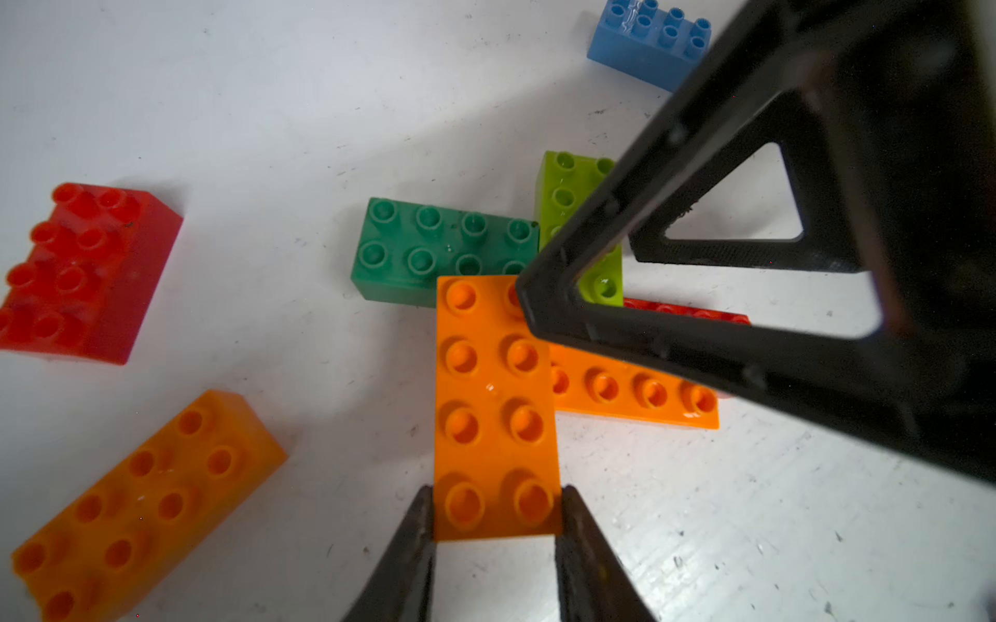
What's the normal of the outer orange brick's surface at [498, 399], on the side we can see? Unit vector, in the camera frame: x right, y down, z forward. x=0.04, y=-0.30, z=-0.95
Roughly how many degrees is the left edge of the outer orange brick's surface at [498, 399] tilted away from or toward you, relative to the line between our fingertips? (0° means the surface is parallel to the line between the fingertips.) Toward by 2 deg.
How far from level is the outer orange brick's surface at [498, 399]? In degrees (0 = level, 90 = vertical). 3 deg.
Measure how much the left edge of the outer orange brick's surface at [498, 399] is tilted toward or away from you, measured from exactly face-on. Toward by 2 deg.
